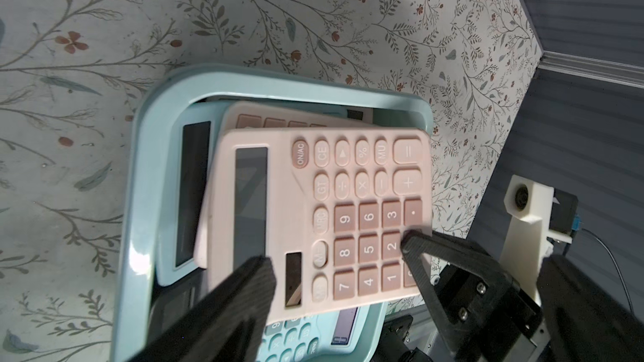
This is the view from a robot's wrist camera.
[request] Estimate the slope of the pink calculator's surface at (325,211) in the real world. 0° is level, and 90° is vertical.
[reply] 29°
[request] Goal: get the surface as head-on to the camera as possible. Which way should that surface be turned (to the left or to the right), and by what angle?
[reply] turn it 9° left
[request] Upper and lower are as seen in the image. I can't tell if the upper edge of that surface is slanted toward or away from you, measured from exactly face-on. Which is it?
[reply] toward
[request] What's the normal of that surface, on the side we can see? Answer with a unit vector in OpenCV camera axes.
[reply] [0.13, 0.20, -0.97]
